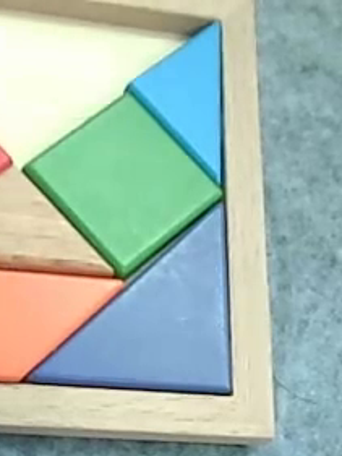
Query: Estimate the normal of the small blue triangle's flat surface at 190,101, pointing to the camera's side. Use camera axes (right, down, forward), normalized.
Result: (0.32, -0.45, -0.83)
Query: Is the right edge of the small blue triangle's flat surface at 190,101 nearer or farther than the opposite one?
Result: Farther.
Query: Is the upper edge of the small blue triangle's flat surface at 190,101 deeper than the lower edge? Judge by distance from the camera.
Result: Yes.
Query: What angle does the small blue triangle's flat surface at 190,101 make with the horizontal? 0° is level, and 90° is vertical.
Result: 2 deg.
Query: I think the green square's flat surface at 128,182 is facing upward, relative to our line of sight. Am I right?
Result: Yes.
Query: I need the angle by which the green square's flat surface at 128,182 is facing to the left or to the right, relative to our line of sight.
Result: Right by 16 deg.
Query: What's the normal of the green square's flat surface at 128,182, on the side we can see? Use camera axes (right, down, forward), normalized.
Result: (0.29, -0.44, -0.85)
